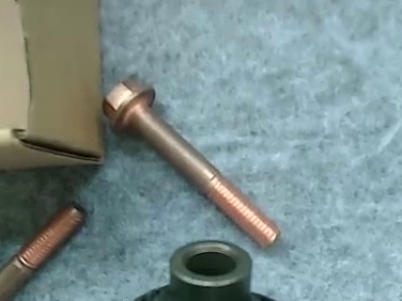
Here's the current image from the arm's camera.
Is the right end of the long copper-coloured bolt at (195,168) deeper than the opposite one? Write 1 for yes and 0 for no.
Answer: 0
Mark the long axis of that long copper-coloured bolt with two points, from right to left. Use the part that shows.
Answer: (274,241) and (111,89)
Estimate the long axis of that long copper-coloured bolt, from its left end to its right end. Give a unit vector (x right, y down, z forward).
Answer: (0.72, 0.67, -0.18)
